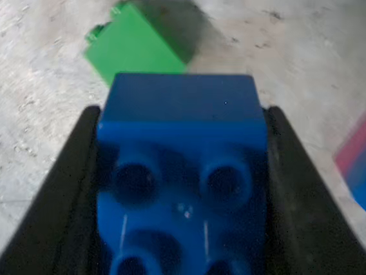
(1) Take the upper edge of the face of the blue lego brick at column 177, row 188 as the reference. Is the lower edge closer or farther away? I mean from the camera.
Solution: Farther away
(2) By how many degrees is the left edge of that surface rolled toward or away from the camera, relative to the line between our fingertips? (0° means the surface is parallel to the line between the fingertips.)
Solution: 3 degrees toward the camera
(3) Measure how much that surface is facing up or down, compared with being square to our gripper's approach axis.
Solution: 33 degrees up
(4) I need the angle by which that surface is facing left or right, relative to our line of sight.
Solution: 4 degrees right
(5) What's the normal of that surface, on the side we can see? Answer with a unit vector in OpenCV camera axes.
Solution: [0.07, 0.37, -0.93]
